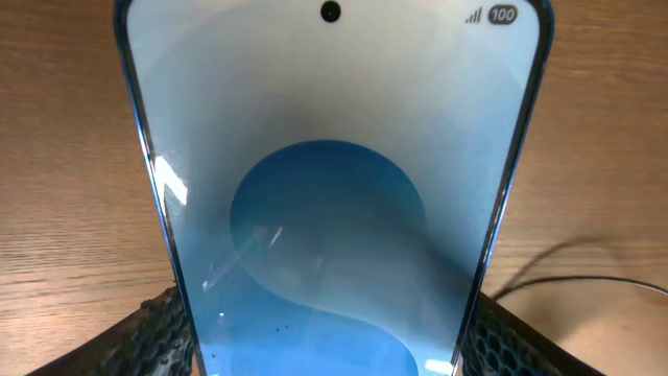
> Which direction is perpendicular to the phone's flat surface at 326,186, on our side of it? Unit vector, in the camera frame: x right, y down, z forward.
[-0.02, 0.44, -0.90]
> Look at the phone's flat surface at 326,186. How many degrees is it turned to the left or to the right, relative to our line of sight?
3 deg left
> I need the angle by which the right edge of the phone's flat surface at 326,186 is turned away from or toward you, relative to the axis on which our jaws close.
1 deg toward
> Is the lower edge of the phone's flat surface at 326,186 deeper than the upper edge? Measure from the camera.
yes
